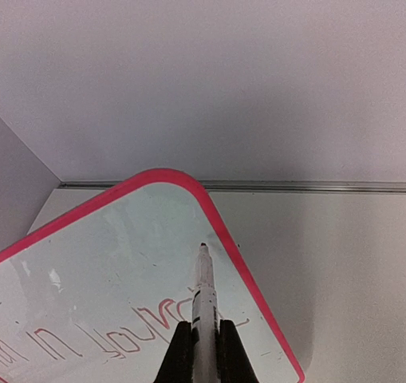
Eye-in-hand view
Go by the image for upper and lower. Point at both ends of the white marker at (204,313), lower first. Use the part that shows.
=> (203,382) and (205,243)
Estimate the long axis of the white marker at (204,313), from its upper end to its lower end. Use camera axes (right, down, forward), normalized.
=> [-0.02, 0.27, -0.96]
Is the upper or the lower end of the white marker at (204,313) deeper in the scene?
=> The upper end.
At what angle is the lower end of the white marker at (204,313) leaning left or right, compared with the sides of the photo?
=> Left by 1°.
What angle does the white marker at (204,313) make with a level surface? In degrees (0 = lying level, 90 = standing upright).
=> 31°.
